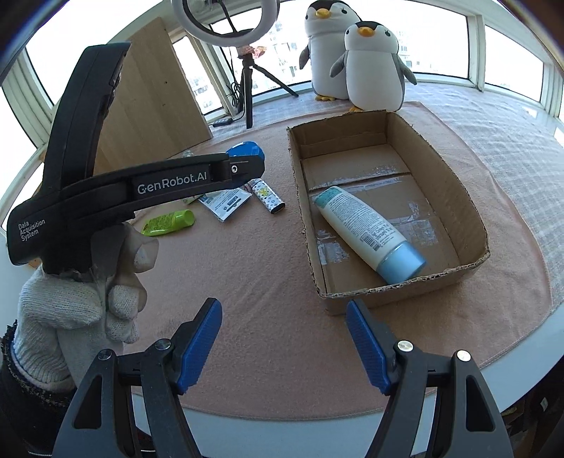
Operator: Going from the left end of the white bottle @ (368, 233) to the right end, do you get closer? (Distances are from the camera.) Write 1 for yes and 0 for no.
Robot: 1
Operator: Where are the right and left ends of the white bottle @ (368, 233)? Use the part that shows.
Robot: (412, 279) and (322, 190)
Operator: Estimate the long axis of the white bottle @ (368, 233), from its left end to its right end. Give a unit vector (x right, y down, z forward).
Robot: x=0.45, y=0.61, z=-0.66
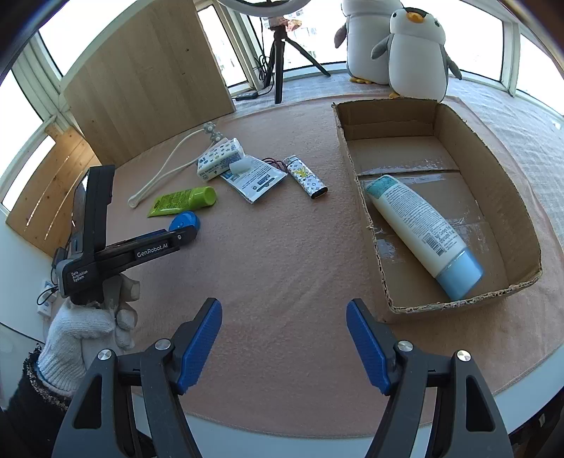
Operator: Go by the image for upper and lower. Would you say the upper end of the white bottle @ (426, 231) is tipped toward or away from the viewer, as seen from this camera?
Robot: Away
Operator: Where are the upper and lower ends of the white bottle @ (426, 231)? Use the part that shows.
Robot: (373, 178) and (471, 291)
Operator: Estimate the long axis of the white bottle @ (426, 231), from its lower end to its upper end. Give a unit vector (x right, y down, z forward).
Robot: x=-0.37, y=-0.68, z=0.64
